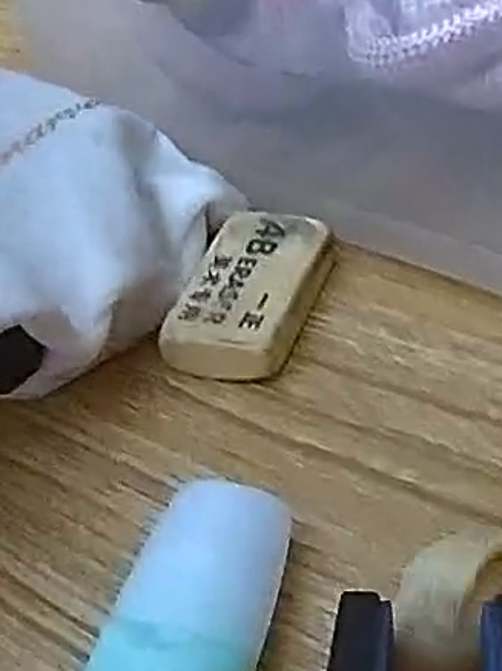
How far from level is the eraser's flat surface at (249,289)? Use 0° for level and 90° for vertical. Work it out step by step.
Normal (right, down, forward): x=-0.16, y=-0.71, z=-0.68
Up: x=-0.20, y=-0.71, z=-0.68
Result: 2 degrees
